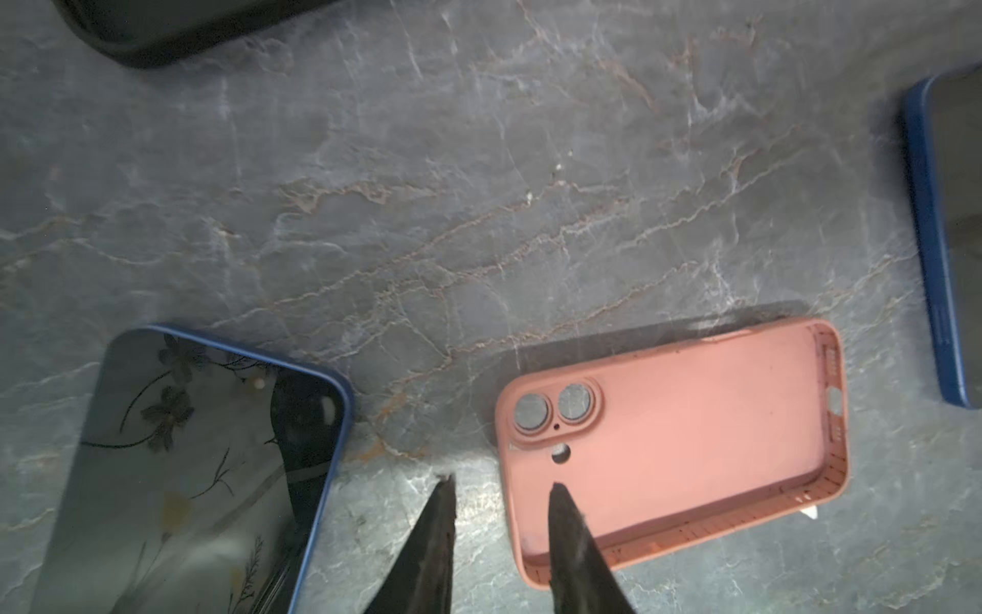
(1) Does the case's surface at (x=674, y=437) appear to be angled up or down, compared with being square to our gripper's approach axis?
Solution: Up
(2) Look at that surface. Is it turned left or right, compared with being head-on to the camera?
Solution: Right
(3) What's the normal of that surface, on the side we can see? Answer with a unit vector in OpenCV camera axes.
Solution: [0.14, 0.04, -0.99]
